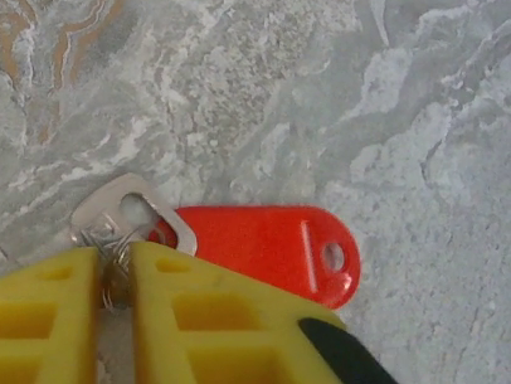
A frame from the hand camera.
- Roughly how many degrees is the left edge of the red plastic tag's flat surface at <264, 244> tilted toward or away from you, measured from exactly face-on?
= toward by 28 deg
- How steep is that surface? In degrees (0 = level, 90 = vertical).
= 3 deg
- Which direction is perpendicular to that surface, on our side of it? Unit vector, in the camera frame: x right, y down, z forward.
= x=0.45, y=-0.14, z=-0.88
